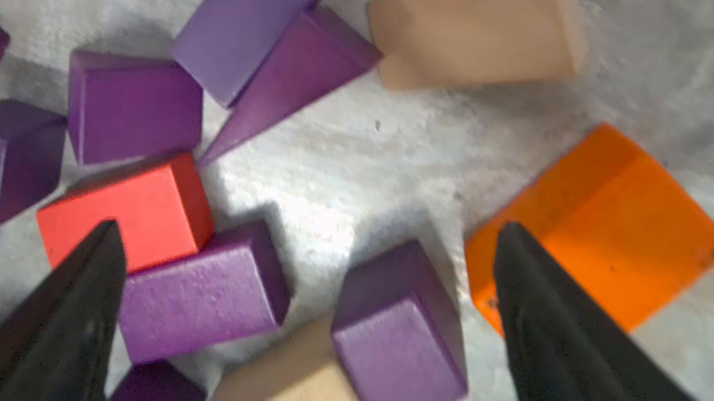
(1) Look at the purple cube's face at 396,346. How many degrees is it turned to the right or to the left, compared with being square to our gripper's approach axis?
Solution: Left by 9 degrees
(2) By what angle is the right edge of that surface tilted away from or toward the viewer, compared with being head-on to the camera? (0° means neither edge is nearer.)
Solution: Toward by 1 degree
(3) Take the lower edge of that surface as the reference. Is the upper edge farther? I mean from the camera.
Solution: No
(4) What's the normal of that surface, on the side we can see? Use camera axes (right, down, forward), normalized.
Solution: (-0.08, 0.41, -0.91)
